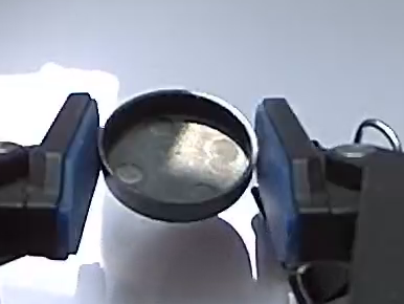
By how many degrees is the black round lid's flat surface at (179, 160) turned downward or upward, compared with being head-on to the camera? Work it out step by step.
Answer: Normal (right, down, forward): (0.02, -0.54, -0.84)
Result: 32° upward
